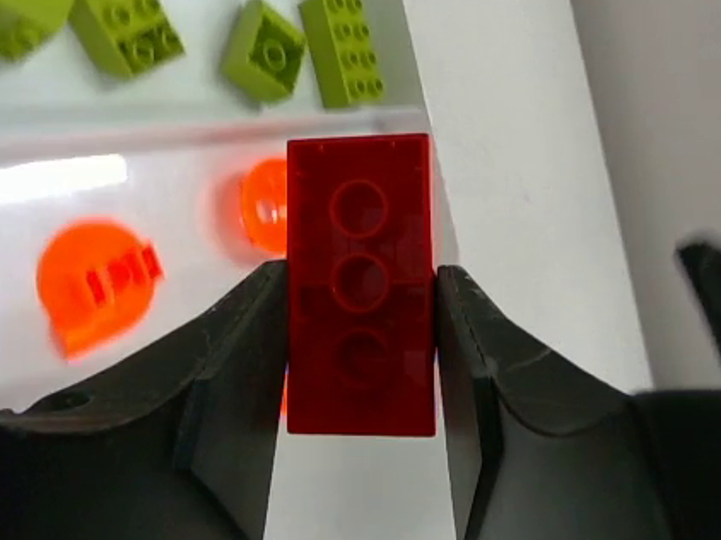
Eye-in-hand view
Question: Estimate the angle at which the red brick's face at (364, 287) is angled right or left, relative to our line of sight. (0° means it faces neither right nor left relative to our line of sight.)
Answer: 4° left

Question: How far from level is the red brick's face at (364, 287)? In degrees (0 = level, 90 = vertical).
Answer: 51°

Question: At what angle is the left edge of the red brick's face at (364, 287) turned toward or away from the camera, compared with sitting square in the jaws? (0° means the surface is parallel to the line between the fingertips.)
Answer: 0°

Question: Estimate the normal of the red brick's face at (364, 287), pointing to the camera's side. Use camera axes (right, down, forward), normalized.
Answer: (-0.07, -0.01, -1.00)

